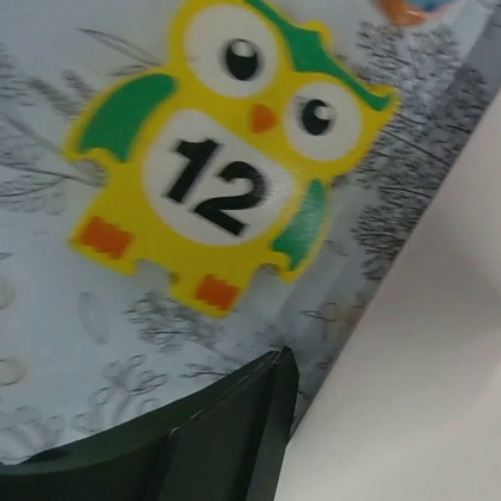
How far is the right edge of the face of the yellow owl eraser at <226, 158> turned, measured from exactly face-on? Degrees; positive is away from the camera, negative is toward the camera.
3

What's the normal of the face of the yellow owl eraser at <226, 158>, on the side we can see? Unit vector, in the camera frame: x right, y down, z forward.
(0.09, 0.26, -0.96)

